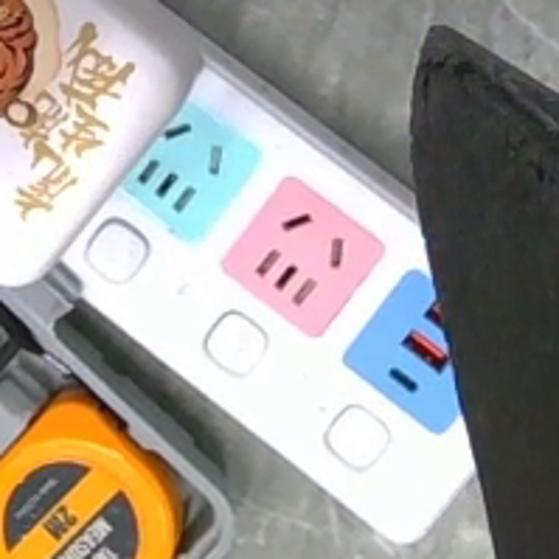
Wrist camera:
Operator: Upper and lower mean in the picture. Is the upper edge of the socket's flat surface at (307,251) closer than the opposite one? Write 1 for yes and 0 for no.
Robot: 1
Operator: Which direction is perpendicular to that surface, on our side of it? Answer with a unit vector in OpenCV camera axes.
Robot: (-0.04, 0.29, -0.96)
